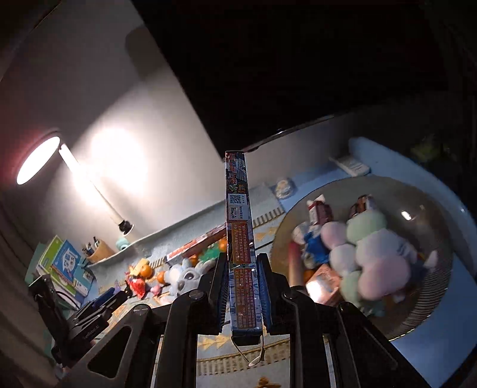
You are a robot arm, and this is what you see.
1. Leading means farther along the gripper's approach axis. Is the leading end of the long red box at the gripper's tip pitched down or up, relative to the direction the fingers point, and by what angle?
up by 36 degrees
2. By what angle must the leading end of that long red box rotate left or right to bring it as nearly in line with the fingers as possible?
turn it right by 4 degrees
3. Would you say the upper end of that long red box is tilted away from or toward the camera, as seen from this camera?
away
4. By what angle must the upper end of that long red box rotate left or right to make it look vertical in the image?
turn it right by 4 degrees
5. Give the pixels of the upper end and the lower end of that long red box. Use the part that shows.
column 234, row 150 and column 247, row 336
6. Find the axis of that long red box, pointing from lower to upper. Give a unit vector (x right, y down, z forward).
x=-0.05, y=-0.72, z=0.70
